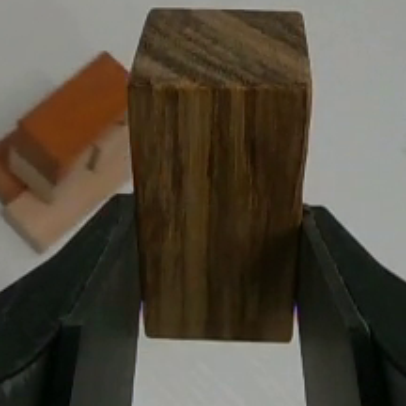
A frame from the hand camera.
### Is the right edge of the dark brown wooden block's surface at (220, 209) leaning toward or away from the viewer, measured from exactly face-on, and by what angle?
away from the viewer by 2°

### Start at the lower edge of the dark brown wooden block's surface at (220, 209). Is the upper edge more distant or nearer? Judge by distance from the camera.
nearer

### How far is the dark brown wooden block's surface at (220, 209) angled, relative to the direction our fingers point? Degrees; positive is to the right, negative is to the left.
1

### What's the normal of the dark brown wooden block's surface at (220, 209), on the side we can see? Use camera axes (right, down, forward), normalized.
x=0.01, y=0.61, z=-0.79

